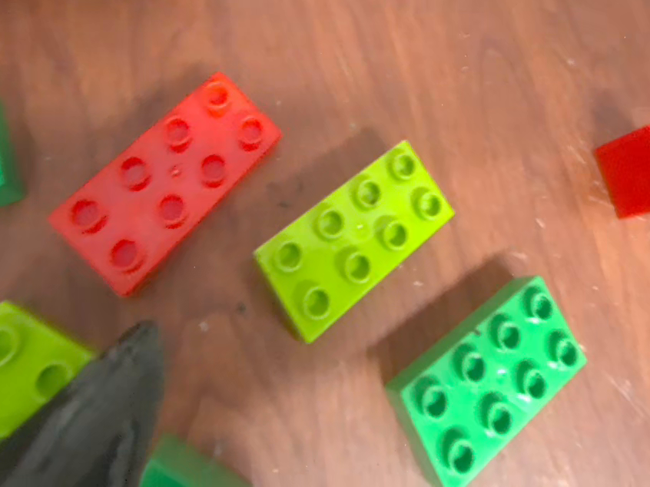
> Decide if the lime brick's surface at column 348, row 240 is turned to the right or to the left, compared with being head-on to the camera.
right
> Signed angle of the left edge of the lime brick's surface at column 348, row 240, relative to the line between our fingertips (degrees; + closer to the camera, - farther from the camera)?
19
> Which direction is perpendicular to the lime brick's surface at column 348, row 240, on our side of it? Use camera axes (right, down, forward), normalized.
(0.16, -0.09, -0.98)
